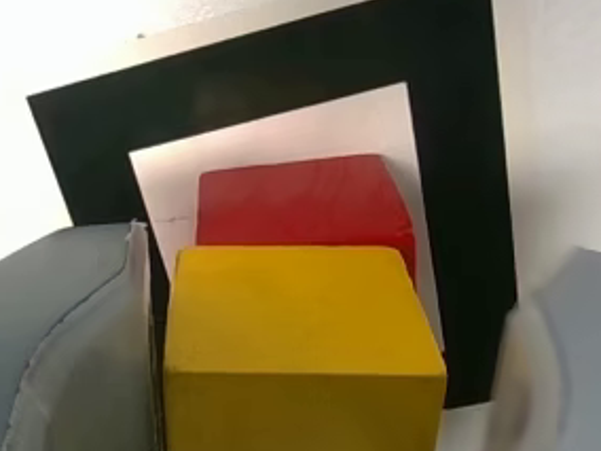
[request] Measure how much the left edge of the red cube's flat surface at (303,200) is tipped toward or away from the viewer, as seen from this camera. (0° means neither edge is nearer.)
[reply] away from the viewer by 5 degrees
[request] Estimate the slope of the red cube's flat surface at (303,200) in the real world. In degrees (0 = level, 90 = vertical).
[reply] 90 degrees
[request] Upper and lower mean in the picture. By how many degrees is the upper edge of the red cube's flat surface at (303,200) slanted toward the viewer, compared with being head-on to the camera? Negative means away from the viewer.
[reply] -66
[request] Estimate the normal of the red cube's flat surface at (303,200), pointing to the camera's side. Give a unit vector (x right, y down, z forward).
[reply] [-0.03, -0.90, -0.44]
